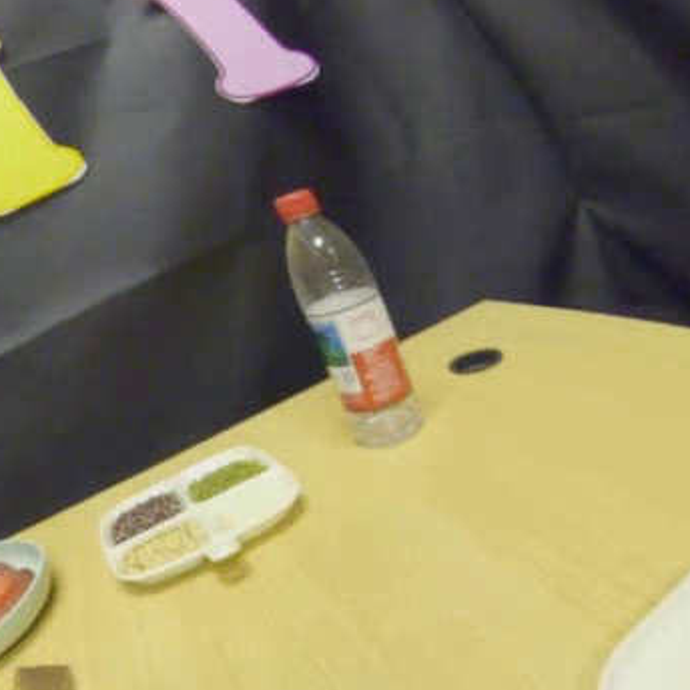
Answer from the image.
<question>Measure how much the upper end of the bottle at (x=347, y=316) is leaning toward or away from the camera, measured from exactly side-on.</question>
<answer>8° toward.</answer>
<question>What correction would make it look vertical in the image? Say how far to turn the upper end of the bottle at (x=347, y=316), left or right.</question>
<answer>Turn it 21° right.</answer>
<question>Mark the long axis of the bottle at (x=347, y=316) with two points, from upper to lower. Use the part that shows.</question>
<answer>(x=294, y=191) and (x=389, y=444)</answer>
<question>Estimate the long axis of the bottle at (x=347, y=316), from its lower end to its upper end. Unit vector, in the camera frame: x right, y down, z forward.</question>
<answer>[-0.28, -0.94, -0.18]</answer>
